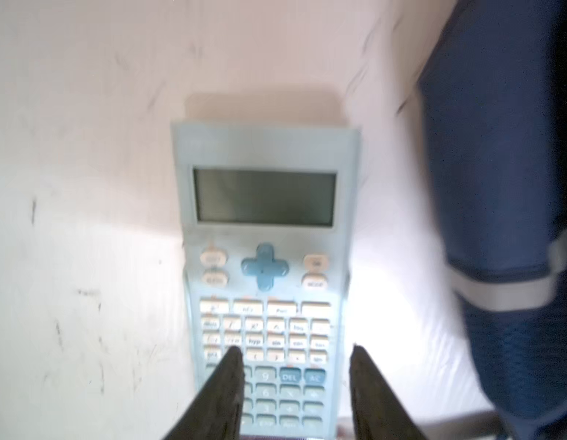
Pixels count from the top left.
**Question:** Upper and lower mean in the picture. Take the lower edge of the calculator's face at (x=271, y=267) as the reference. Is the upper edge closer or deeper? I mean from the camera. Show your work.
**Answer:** Normal (right, down, forward): [-0.05, 0.30, -0.95]
Result: closer

